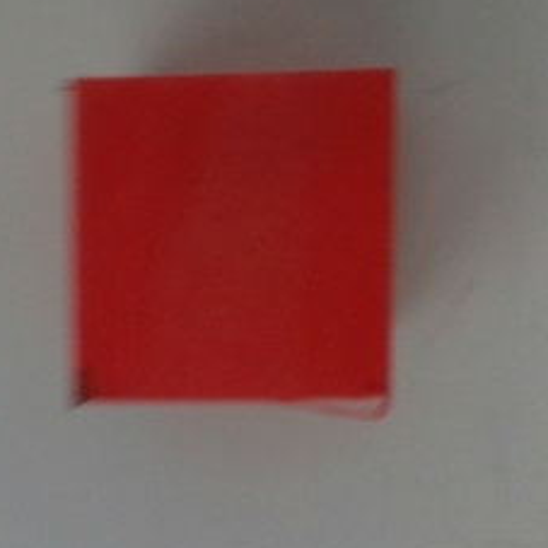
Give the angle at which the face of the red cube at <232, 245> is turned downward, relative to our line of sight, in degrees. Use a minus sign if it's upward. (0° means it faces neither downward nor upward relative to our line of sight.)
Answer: 4
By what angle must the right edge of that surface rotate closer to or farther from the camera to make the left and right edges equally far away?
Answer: Turn it 3° farther from the camera
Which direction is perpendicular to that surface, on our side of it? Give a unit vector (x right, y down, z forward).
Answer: [-0.01, 0.10, -0.99]
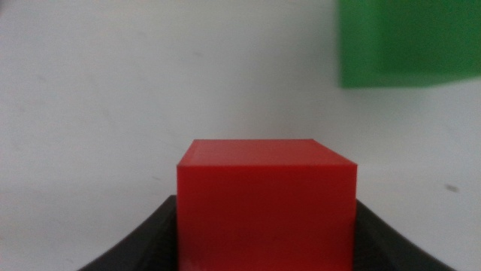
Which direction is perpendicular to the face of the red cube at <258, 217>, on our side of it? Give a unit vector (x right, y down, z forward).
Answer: [0.07, 0.12, -0.99]
